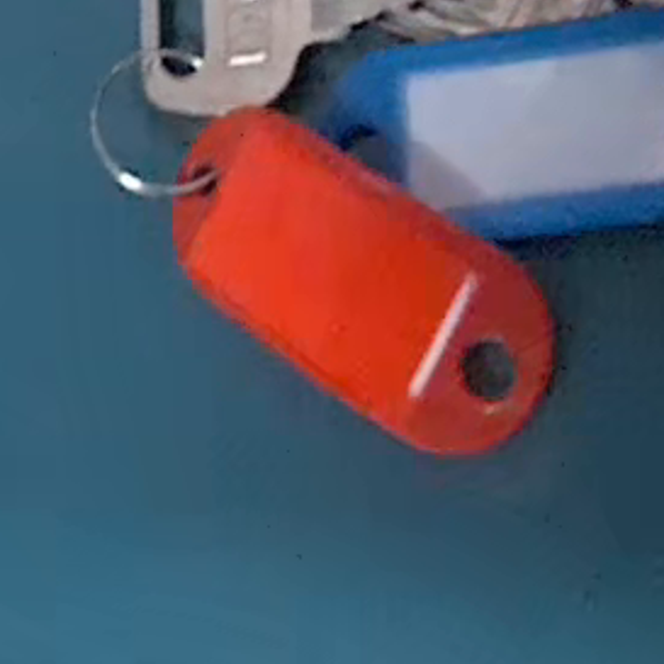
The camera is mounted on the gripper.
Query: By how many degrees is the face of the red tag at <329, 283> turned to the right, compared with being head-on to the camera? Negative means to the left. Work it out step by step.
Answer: Normal (right, down, forward): (-0.30, -0.02, -0.95)
Result: -17
